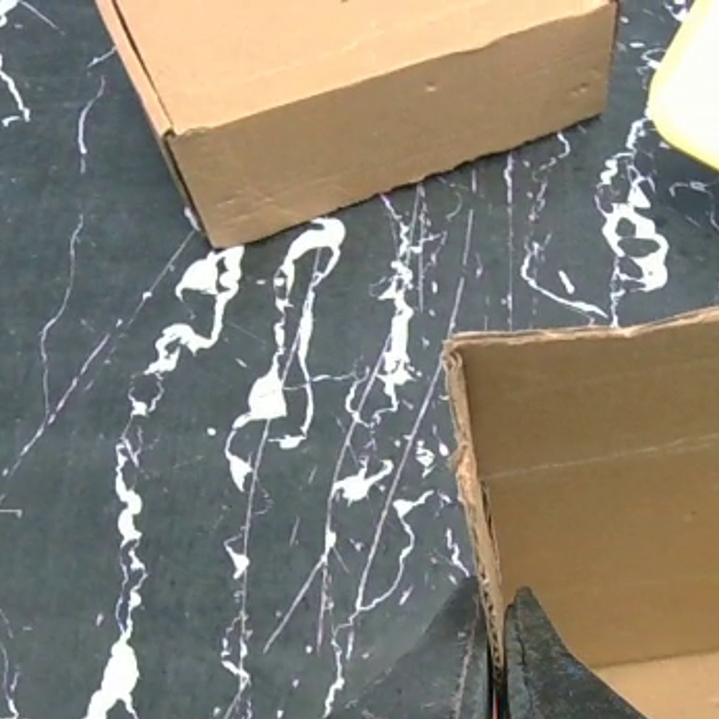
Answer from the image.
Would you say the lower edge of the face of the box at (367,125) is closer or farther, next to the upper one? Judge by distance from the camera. Farther.
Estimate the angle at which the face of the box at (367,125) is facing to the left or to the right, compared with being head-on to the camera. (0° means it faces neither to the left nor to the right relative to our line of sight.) 23° to the right.
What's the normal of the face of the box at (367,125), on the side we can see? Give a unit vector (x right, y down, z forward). x=0.35, y=0.67, z=-0.66
